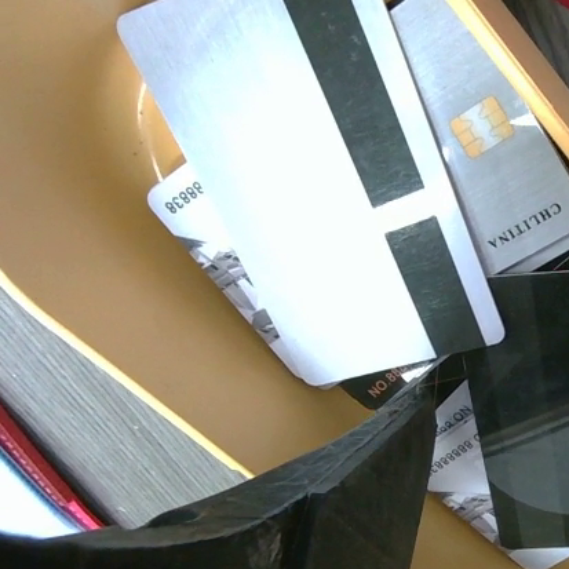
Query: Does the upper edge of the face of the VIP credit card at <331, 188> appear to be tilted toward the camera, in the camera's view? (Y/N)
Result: Y
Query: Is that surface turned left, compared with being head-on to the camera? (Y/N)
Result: Y
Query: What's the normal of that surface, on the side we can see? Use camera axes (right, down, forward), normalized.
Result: [-0.47, 0.38, -0.80]
